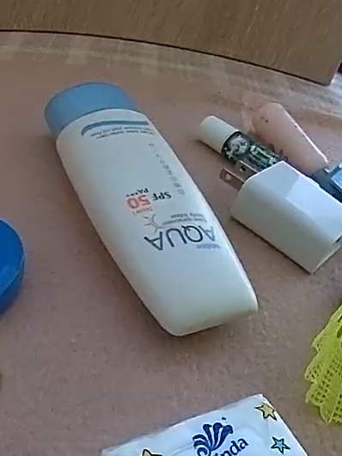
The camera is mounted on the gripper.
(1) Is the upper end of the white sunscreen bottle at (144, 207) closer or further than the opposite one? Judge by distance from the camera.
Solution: further
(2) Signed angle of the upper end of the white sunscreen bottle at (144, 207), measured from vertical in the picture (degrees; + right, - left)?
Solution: -30
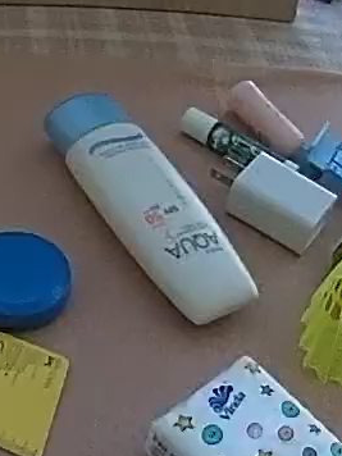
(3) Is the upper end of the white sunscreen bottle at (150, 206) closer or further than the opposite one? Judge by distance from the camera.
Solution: further
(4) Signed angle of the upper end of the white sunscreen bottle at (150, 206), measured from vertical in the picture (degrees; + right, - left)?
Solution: -37
